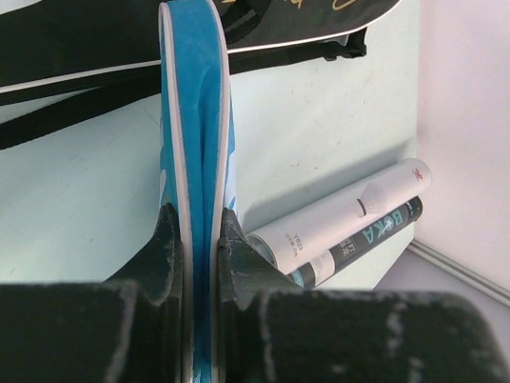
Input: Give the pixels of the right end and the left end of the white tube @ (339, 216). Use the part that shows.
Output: (428, 168) and (259, 259)
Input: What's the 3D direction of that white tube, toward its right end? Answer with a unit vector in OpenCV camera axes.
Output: [0.72, -0.29, 0.63]
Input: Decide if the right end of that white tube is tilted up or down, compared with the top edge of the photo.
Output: up
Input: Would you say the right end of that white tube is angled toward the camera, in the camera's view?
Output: nope
